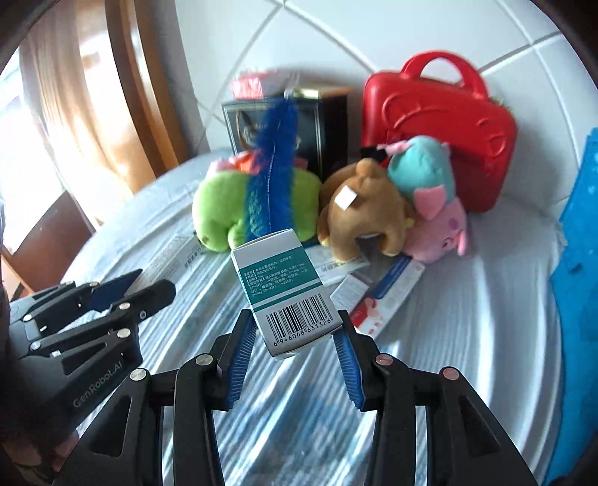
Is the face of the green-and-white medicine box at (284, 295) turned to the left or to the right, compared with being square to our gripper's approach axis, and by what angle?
1° right

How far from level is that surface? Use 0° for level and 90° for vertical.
15°

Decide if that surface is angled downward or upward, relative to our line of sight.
up

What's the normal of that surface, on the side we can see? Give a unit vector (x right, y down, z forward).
(0.03, -0.51, -0.86)

